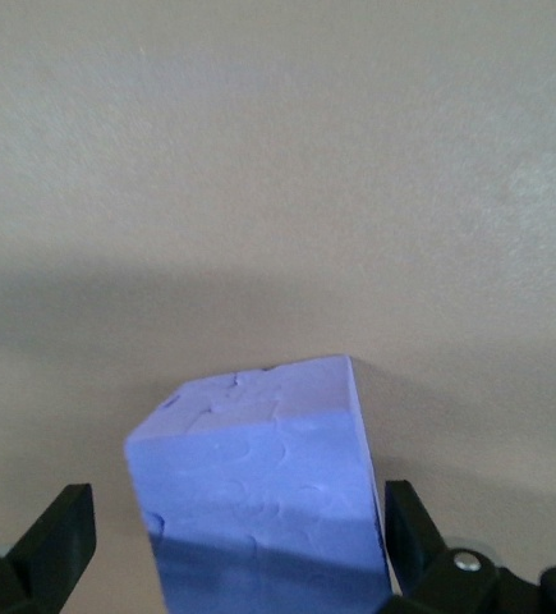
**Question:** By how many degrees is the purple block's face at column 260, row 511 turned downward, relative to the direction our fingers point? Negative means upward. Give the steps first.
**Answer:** Normal (right, down, forward): [-0.14, 0.13, -0.98]
Fingers: [-0.02, -0.11, 0.99]
Result: 1

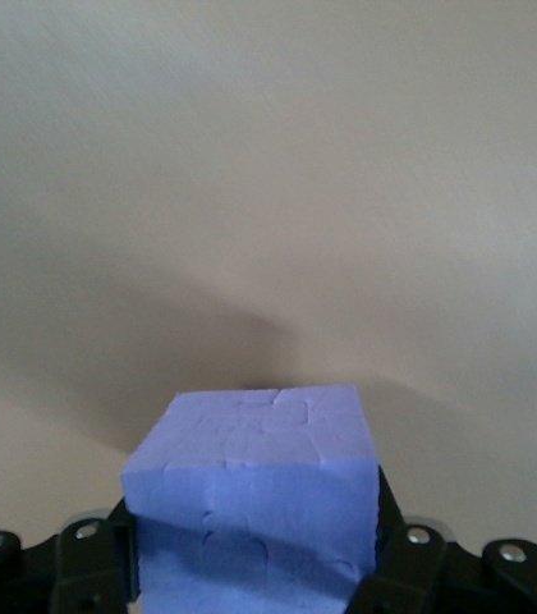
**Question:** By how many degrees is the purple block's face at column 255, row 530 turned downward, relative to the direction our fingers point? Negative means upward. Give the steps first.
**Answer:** Normal (right, down, forward): [-0.05, 0.13, -0.99]
Fingers: [0.06, -0.08, 1.00]
Result: 3

